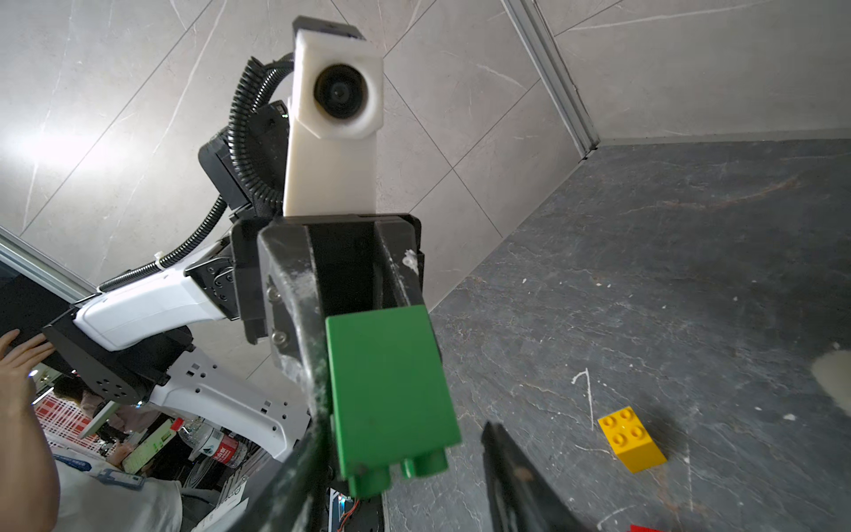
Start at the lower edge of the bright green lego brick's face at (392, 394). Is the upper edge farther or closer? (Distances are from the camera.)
Farther

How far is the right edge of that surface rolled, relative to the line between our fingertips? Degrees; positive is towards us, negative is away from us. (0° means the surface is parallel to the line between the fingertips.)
-5

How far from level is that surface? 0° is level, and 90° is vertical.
52°

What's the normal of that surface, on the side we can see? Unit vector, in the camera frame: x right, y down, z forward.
x=0.13, y=-0.54, z=-0.83

